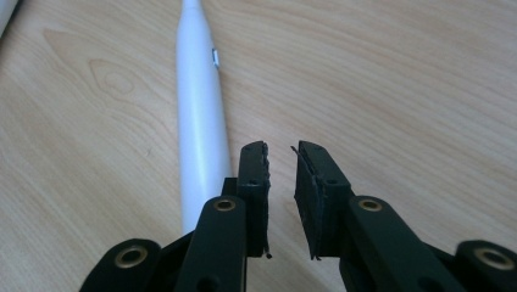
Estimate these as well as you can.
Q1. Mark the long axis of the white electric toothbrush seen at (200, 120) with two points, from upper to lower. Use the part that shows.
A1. (194, 0) and (206, 230)

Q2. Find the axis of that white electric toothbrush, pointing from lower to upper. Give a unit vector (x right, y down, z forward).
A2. (-0.13, -0.91, 0.40)

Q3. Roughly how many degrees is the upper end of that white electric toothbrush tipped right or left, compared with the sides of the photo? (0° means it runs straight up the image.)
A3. 3° left

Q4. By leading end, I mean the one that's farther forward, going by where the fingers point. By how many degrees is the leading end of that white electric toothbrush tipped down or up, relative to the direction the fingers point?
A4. 49° up

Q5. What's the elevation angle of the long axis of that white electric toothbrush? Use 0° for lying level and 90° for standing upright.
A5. 2°

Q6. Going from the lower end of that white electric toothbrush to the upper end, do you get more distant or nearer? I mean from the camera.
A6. more distant

